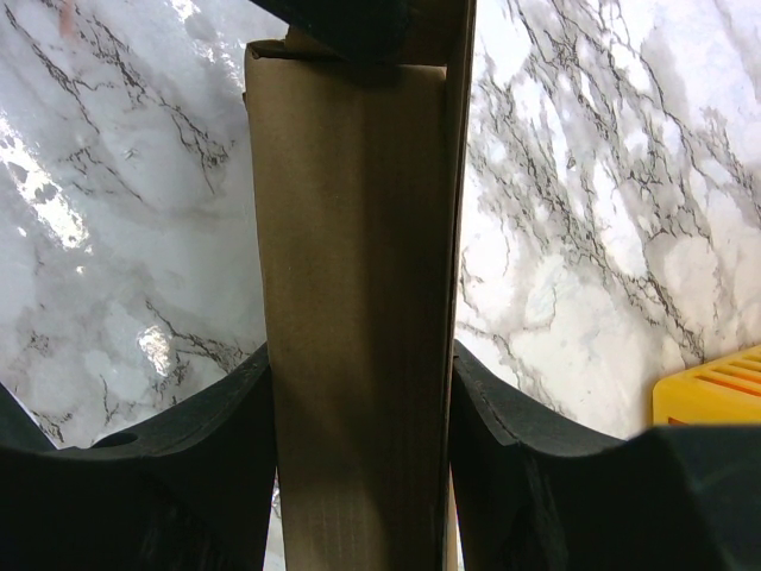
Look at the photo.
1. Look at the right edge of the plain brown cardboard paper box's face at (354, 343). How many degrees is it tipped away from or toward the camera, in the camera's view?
6° toward the camera
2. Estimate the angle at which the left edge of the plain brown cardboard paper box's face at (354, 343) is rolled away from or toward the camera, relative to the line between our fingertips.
3° away from the camera
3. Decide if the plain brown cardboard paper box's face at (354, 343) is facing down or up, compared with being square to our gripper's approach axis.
up
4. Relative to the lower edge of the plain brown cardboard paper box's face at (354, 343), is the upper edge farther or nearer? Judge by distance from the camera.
nearer
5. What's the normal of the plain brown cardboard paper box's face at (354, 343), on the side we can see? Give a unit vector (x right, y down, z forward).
(-0.05, 0.20, -0.98)
